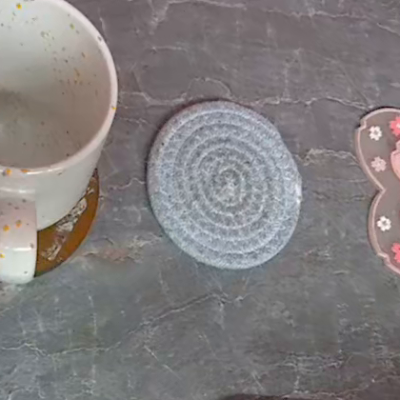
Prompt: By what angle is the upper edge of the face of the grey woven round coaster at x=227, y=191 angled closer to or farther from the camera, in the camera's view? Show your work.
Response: Normal (right, down, forward): (0.31, -0.36, -0.88)
Result: farther from the camera by 23 degrees

